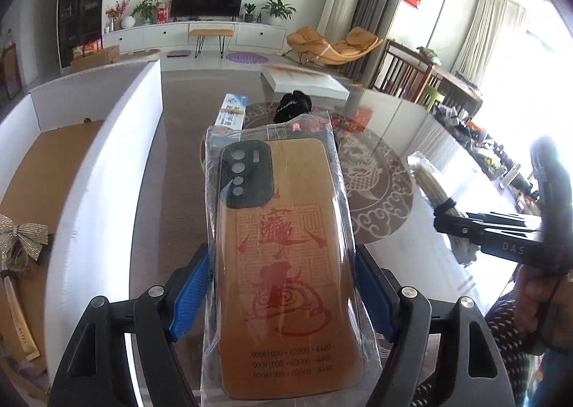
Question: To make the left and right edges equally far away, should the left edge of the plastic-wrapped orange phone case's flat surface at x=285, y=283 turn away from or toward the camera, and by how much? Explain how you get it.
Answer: Normal (right, down, forward): (0.01, -0.47, -0.88)
Result: Turn it 1° away from the camera.

